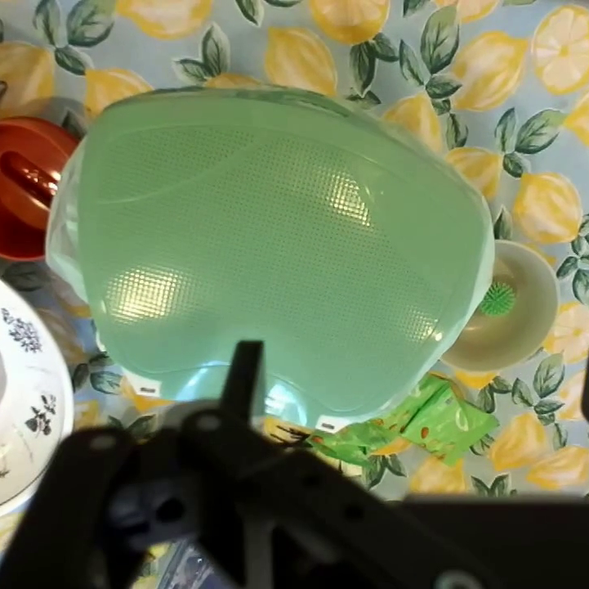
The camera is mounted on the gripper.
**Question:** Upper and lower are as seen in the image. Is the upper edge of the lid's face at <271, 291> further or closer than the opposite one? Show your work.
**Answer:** Normal (right, down, forward): x=0.06, y=0.34, z=-0.94
Result: Closer

